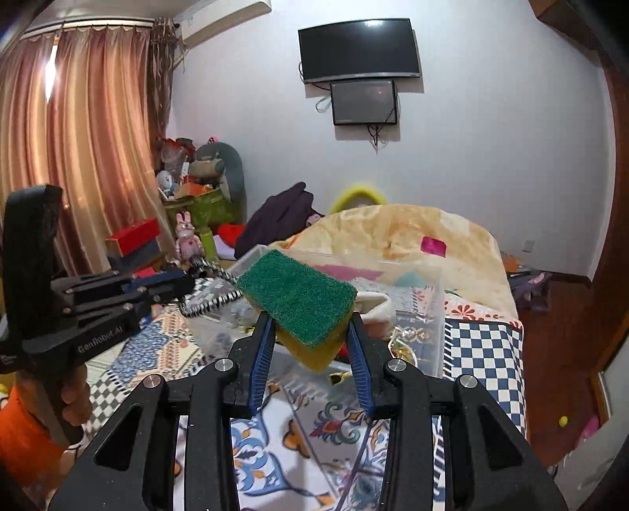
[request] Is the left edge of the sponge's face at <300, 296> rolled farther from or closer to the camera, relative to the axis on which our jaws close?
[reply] farther
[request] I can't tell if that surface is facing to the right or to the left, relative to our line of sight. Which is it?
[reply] left
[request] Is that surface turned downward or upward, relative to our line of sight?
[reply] up
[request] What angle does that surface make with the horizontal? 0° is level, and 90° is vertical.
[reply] 17 deg
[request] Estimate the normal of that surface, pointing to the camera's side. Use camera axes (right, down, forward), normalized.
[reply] x=-0.14, y=-0.70, z=-0.70
